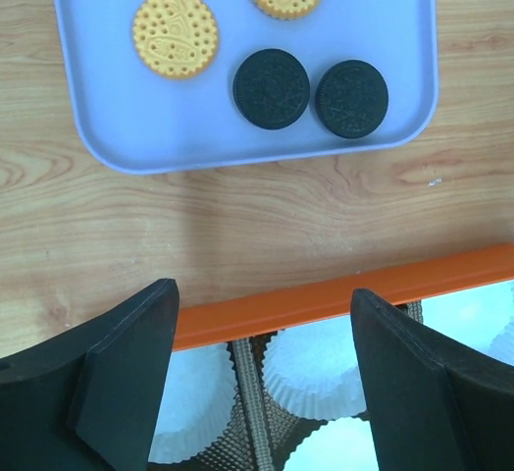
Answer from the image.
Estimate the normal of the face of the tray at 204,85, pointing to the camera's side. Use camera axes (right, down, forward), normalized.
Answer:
(0.10, 0.14, -0.98)
